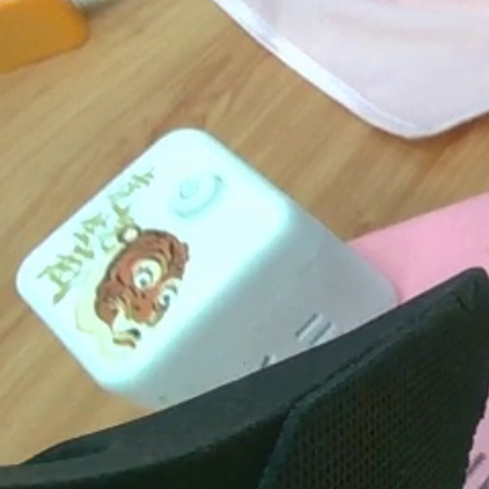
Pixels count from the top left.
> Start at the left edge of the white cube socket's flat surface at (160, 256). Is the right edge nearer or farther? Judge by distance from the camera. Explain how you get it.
Normal (right, down, forward): x=-0.55, y=-0.47, z=-0.69
Result: nearer
